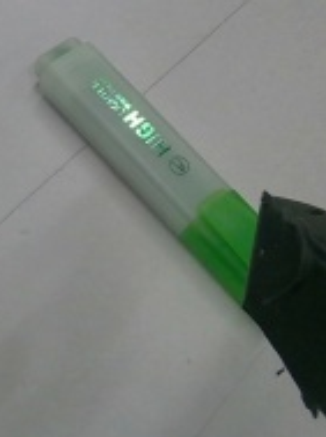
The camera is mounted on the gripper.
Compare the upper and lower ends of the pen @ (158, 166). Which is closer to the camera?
Lower.

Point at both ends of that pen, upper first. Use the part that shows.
(47, 48) and (267, 283)

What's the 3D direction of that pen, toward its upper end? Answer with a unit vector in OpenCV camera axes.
[-0.65, -0.73, 0.22]

